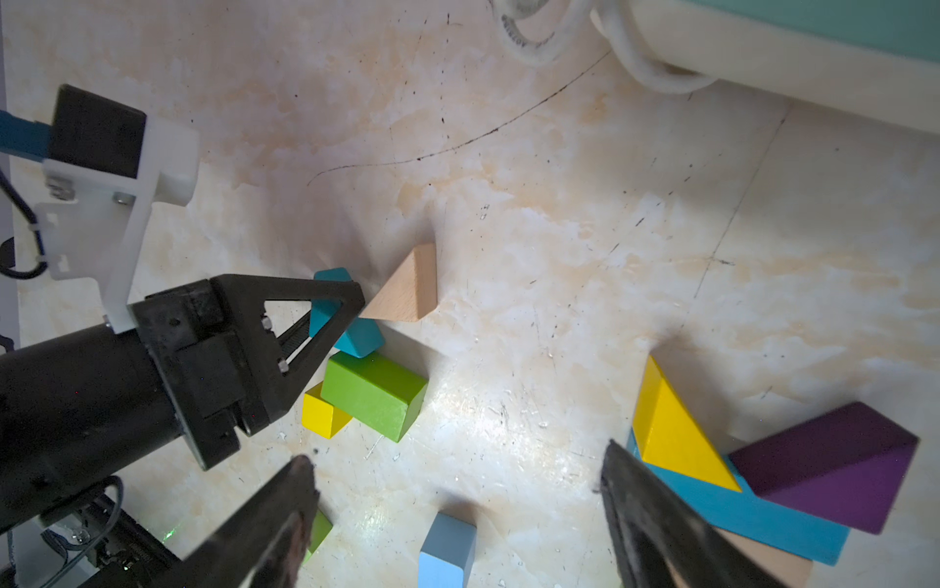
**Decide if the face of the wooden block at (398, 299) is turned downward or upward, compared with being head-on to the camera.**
down

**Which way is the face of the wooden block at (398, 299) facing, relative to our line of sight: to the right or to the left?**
left

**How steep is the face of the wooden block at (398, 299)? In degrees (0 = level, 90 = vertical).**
2 deg

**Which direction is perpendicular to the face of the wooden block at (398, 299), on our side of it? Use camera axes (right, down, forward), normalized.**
x=-0.26, y=0.17, z=-0.95

